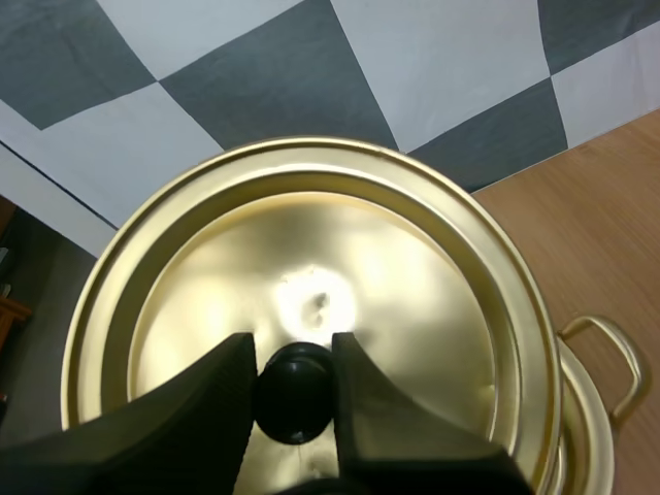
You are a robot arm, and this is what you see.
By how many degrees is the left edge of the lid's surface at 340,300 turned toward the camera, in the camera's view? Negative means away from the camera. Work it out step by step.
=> Normal (right, down, forward): [-0.09, -0.18, -0.98]
Result: -4
